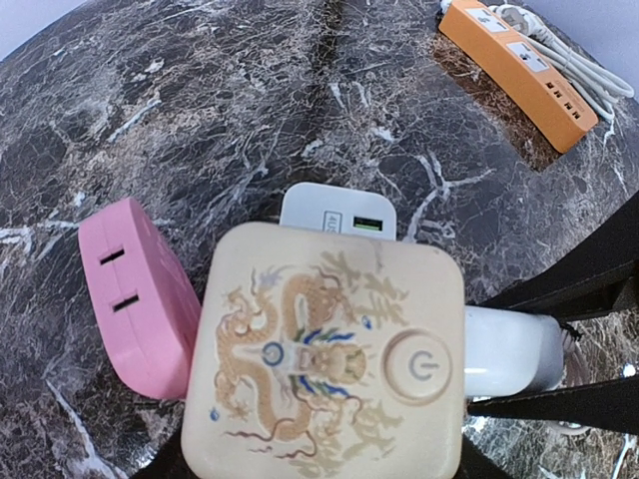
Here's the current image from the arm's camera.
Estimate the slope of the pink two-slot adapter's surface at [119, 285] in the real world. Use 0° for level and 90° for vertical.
6 deg

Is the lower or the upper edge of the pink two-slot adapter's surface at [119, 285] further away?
Upper

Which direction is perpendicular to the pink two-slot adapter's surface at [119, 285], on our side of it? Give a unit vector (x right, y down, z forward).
[0.09, -0.45, -0.89]

